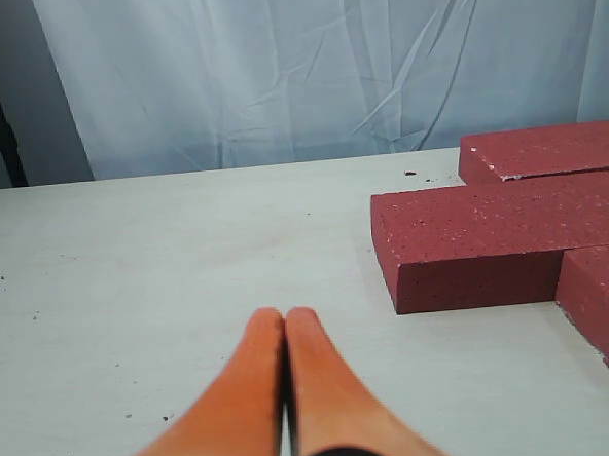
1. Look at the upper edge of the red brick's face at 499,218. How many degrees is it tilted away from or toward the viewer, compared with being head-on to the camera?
61 degrees away
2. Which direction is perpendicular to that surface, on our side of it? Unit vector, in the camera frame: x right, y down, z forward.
[-0.07, -0.86, -0.51]
